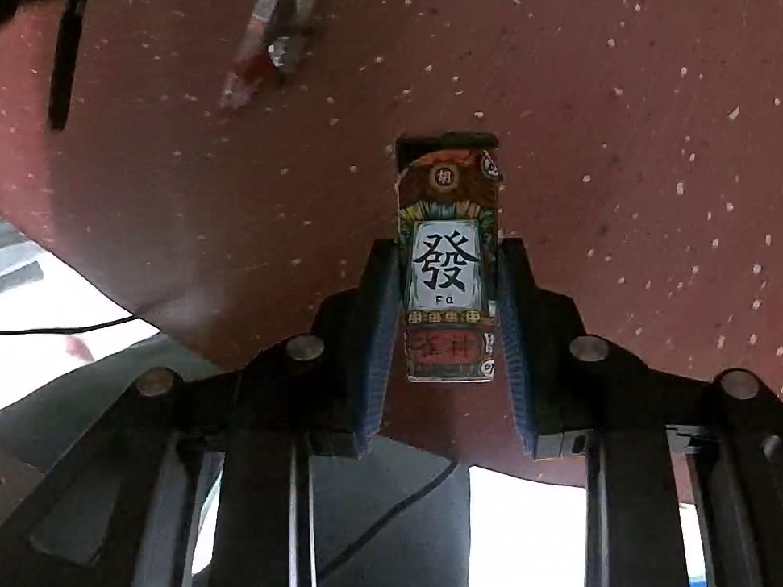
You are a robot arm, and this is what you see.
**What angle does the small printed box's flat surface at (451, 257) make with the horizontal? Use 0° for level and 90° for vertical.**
16°

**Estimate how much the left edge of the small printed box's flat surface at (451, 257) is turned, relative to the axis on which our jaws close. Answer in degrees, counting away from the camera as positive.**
-1

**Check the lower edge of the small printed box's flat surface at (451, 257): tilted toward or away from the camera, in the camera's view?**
away from the camera

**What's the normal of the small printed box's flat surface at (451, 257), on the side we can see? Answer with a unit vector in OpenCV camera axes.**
(-0.09, 0.29, -0.95)

